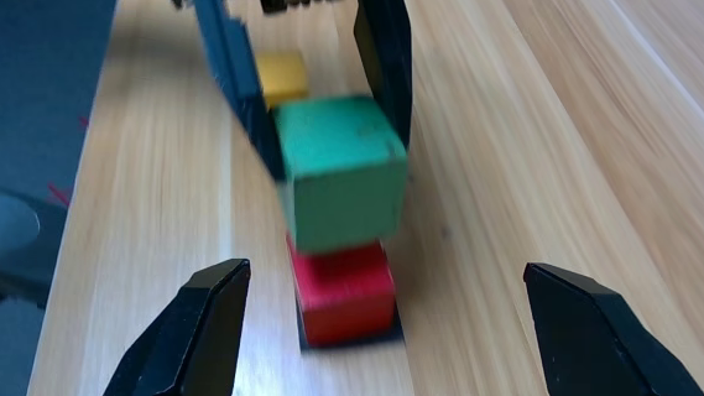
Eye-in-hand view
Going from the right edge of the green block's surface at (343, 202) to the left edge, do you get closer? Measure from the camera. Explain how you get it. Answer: Normal (right, down, forward): [0.31, 0.51, -0.80]
Result: Yep
